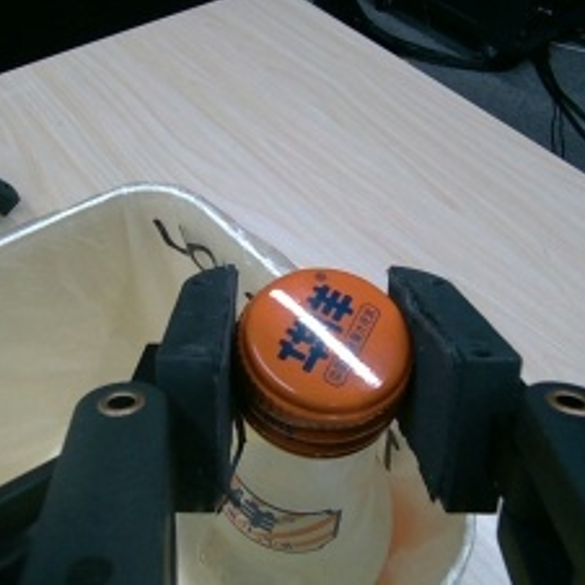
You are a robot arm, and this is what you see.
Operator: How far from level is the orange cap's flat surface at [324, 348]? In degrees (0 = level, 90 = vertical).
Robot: 4 degrees
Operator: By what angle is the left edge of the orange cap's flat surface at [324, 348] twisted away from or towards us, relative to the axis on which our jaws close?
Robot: 3 degrees towards us
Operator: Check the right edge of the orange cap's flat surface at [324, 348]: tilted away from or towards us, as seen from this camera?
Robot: away from us
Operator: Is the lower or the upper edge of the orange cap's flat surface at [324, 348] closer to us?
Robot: the lower edge
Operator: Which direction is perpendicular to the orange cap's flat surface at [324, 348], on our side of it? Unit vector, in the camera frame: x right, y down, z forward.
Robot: x=0.10, y=-0.63, z=-0.77
